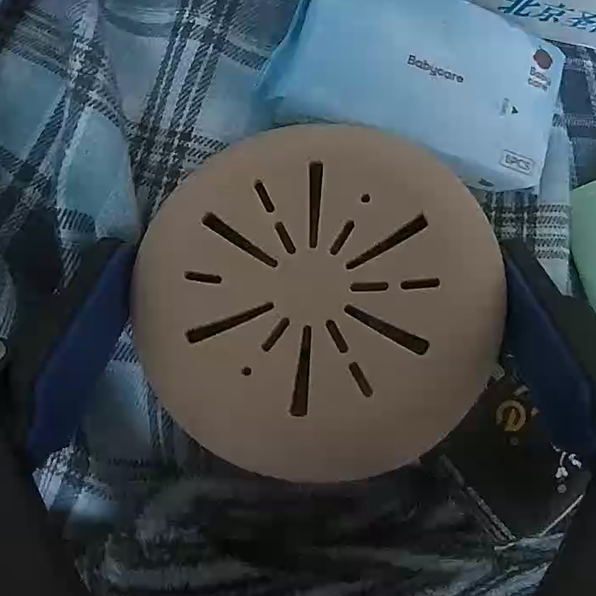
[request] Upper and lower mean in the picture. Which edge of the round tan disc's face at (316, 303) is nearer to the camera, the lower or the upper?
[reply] lower
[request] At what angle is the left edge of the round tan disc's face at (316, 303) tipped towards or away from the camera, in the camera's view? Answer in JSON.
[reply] {"direction": "away", "degrees": 4}
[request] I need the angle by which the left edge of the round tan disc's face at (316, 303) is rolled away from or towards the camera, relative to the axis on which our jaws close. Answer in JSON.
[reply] {"direction": "away", "degrees": 5}
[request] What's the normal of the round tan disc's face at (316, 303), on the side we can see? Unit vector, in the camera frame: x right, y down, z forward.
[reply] (-0.10, -0.18, -0.98)
